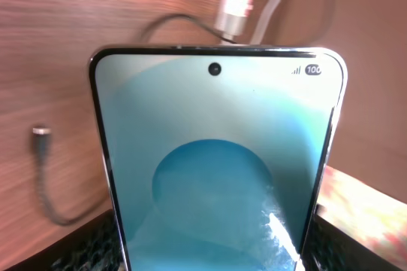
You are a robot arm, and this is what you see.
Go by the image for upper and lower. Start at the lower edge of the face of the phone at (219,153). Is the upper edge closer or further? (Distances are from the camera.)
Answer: Closer.
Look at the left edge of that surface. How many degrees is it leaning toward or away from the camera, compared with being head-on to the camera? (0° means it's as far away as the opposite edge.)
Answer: 0°.
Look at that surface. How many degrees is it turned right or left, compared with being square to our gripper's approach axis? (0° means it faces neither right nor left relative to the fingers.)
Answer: Left by 2°.
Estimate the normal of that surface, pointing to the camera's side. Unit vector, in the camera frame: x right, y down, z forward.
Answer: (-0.07, 0.38, -0.92)
